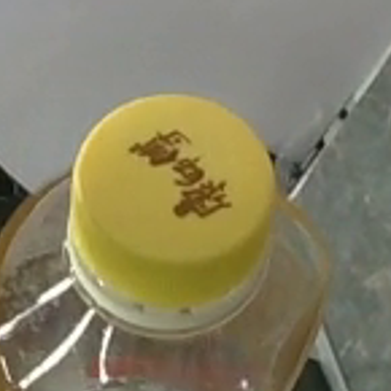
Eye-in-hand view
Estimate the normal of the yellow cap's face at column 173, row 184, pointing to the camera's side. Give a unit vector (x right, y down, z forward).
(0.03, -0.41, -0.91)
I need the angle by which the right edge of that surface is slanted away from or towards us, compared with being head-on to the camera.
1 degree away
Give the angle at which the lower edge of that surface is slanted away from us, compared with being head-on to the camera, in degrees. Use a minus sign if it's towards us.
-25
